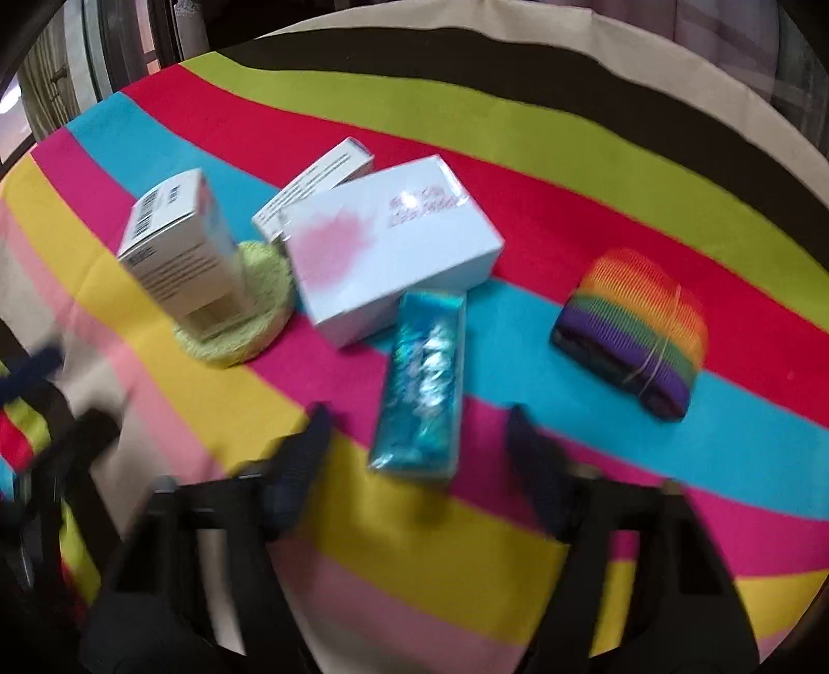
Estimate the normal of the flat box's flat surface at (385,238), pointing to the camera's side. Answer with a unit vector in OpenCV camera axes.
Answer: x=0.00, y=-0.26, z=-0.97
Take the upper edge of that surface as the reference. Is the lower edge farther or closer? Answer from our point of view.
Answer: closer
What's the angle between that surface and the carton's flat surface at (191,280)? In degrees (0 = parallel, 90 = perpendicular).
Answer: 76 degrees
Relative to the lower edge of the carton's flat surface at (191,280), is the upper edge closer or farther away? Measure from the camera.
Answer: closer
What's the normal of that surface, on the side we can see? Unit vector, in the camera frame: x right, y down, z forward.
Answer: x=0.44, y=0.78, z=-0.45
